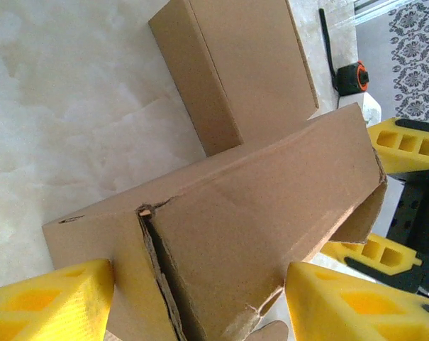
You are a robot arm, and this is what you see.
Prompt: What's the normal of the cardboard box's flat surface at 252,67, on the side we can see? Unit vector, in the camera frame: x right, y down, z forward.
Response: [0.68, -0.04, -0.73]

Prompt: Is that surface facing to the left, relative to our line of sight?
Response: no

